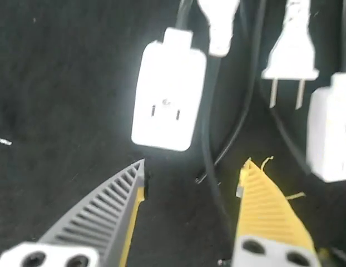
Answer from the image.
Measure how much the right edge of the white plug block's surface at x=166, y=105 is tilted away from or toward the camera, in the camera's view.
0°.
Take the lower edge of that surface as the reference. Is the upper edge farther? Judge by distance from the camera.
Nope.
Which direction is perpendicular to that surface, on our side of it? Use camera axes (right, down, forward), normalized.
(0.03, 0.42, -0.91)
